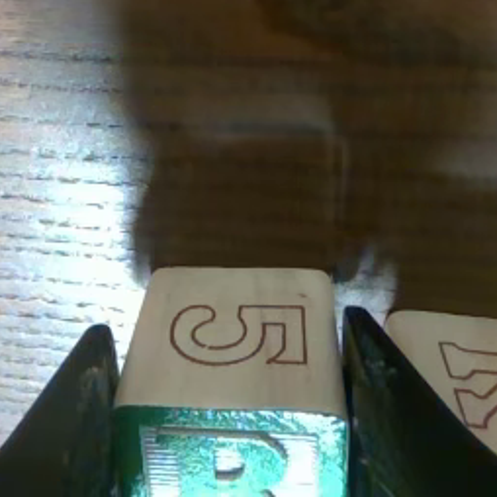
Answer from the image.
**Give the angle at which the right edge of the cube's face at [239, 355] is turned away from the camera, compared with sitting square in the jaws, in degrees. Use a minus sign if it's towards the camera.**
-1

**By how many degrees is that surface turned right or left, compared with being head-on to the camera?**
0°

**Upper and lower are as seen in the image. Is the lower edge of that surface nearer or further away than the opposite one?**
nearer

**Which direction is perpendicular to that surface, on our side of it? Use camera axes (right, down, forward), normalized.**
[0.01, -0.85, -0.53]

